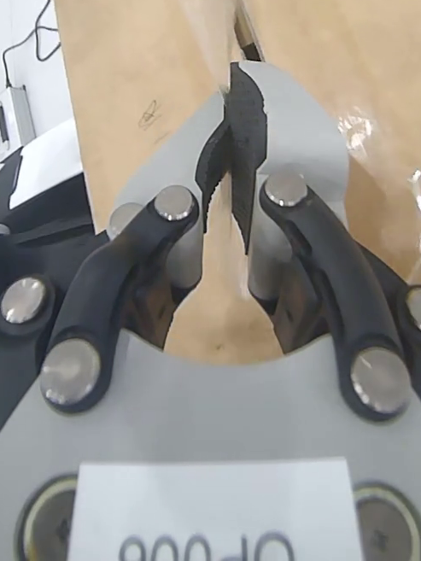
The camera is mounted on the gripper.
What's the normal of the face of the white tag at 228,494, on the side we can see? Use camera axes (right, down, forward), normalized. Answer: (-0.02, -0.45, -0.90)
